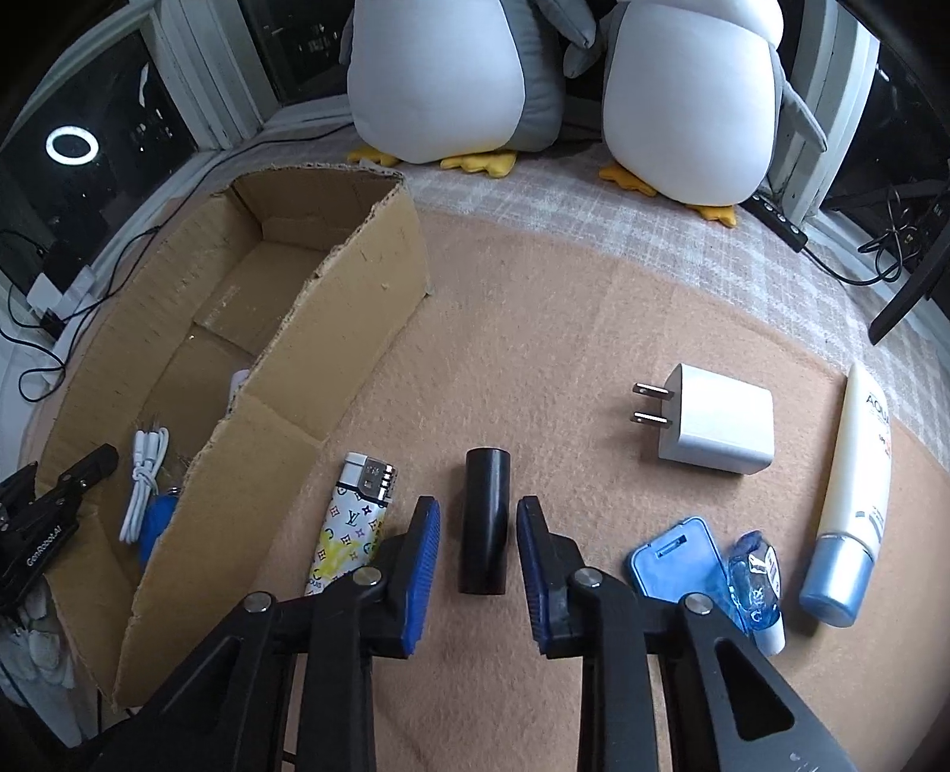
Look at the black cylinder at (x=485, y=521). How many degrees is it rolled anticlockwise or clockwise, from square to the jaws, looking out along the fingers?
1° clockwise.

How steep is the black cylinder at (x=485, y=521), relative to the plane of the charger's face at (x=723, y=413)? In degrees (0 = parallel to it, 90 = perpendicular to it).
3°.

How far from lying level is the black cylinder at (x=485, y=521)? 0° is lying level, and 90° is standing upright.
5°.

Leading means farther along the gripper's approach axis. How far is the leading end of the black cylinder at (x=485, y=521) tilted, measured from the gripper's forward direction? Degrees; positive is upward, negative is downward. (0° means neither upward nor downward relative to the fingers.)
57

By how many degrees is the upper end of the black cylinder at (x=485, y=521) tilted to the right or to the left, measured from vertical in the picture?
1° right.

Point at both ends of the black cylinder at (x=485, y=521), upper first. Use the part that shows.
(x=486, y=447) and (x=484, y=594)

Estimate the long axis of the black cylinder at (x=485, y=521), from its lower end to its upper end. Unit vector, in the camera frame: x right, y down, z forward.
(0.02, -0.92, 0.38)

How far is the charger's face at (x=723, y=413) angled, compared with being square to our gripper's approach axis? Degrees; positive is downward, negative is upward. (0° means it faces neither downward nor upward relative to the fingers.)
-37

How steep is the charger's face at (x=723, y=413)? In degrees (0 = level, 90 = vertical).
1°.

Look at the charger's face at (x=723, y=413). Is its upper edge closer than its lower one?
No.

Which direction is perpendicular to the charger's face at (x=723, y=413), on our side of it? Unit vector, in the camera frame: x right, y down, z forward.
(-0.09, -0.43, -0.90)

